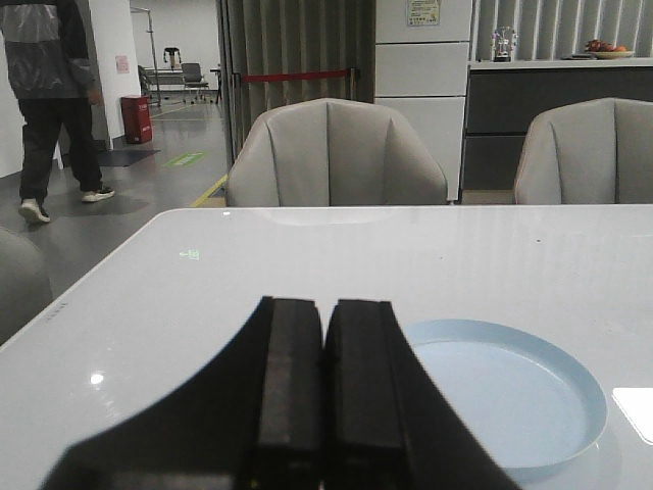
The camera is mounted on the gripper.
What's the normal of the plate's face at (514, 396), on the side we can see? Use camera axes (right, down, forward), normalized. x=-0.02, y=-0.94, z=-0.35
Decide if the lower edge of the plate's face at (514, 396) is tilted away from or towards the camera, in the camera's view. Towards the camera
